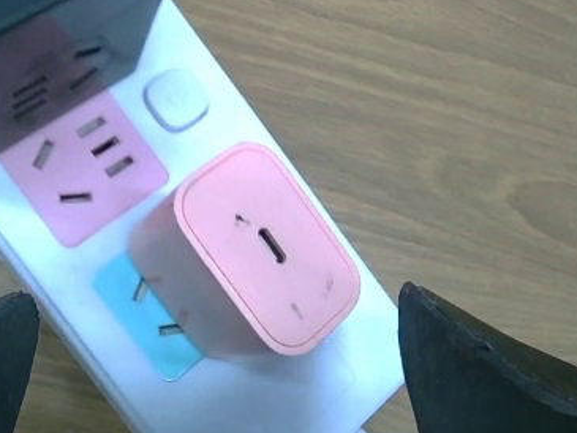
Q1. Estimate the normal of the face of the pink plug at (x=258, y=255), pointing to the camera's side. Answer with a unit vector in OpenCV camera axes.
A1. x=0.39, y=-0.20, z=-0.90

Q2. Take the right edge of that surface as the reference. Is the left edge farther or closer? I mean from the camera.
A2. Closer.

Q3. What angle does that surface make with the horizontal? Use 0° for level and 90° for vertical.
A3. 1 deg.

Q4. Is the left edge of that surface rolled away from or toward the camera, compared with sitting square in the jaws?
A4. Toward.

